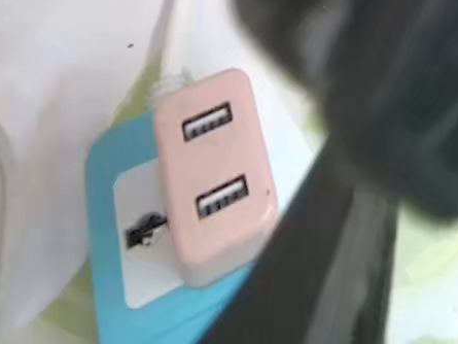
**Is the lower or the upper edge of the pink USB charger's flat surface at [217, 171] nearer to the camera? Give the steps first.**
Normal (right, down, forward): x=-0.09, y=-0.15, z=-0.98
Result: the lower edge

